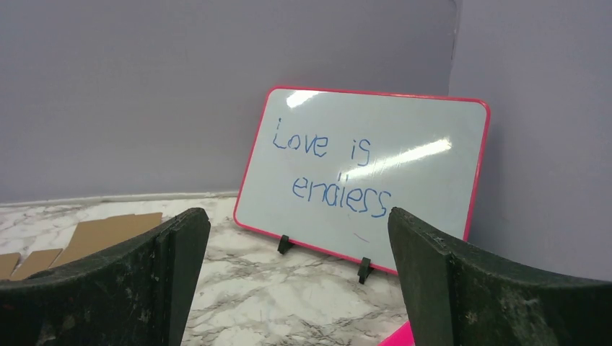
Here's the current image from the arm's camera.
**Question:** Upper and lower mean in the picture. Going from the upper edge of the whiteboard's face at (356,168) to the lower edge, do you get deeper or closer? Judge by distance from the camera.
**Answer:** Closer

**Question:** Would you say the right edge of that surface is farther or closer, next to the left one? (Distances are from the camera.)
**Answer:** Closer

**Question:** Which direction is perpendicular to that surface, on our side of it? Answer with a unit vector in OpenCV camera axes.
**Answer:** [-0.40, -0.22, -0.89]

